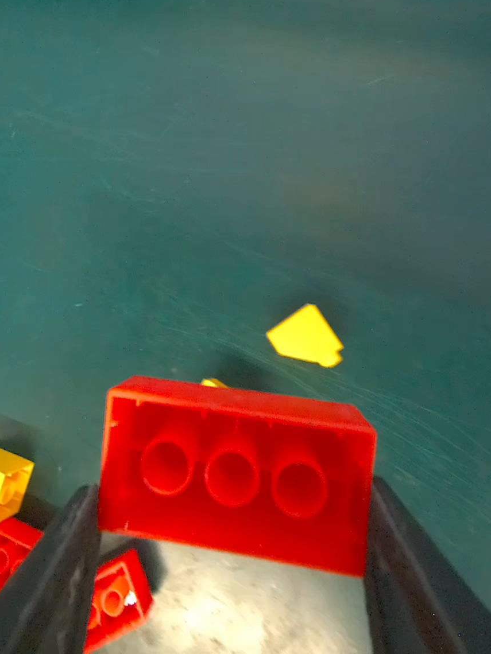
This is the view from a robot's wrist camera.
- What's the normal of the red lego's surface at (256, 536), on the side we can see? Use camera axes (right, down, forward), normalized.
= [0.02, -0.01, -1.00]
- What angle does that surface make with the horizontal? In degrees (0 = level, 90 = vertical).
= 7°
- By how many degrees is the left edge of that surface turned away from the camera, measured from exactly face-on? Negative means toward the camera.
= -2
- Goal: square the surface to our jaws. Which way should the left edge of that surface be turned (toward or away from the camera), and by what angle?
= turn it toward the camera by 4°
